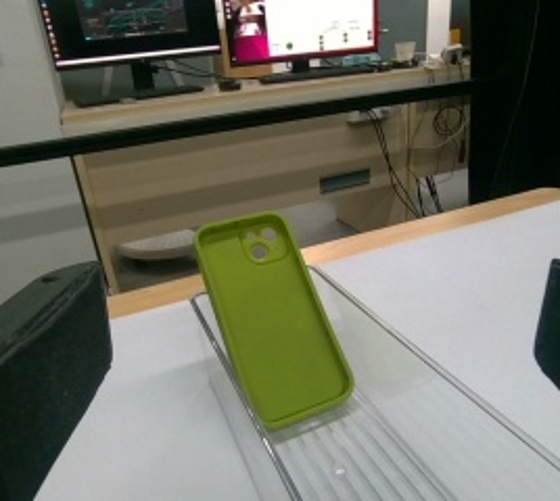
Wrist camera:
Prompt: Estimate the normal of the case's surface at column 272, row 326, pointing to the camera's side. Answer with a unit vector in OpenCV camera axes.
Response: x=0.17, y=-0.45, z=-0.87

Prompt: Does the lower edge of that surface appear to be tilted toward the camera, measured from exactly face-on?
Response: yes

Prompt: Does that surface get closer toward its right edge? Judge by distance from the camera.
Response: no

